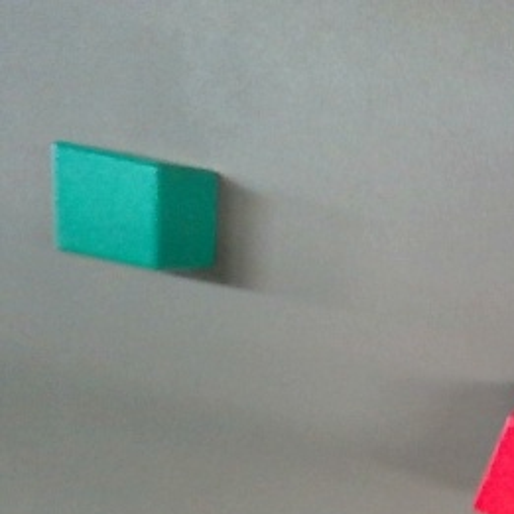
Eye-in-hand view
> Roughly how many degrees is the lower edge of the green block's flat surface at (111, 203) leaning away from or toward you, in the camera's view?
3 deg away.
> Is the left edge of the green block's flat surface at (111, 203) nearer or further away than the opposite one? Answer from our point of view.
Further away.
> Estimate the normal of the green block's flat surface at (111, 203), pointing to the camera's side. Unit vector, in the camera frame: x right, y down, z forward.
[-0.44, 0.08, -0.89]
